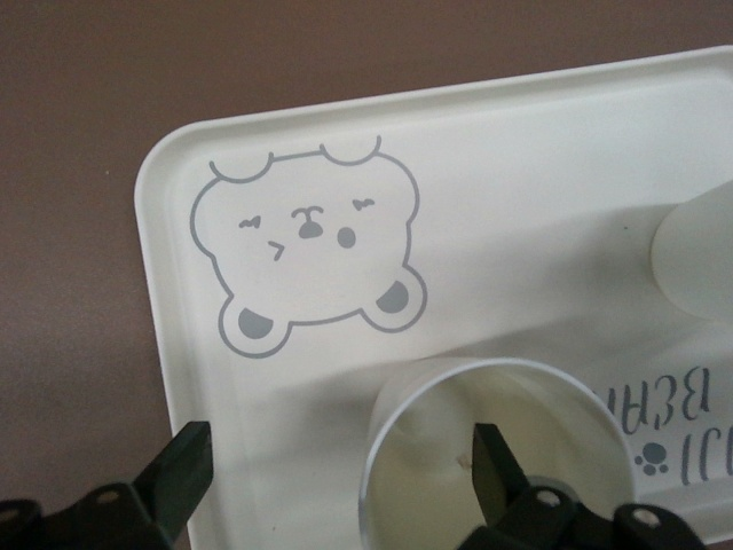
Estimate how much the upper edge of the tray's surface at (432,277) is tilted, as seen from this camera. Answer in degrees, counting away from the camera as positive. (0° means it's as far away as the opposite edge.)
3

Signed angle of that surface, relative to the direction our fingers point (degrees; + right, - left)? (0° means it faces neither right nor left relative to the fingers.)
4

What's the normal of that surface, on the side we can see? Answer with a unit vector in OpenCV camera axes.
x=0.06, y=-0.07, z=-1.00

